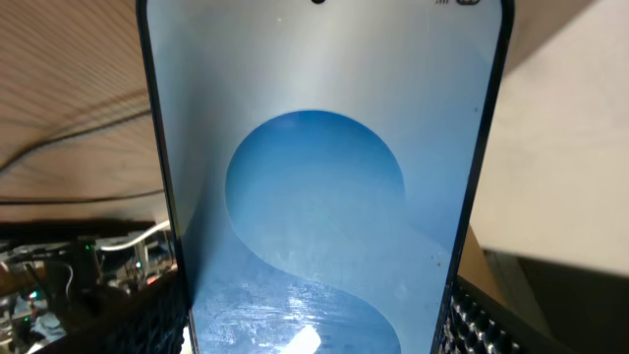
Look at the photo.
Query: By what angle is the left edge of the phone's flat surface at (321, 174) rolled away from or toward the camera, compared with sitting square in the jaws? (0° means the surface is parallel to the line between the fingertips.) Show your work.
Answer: Normal (right, down, forward): (-0.02, 0.37, -0.93)
Line between the fingertips: (1.00, 0.01, -0.01)
Result: 1° away from the camera
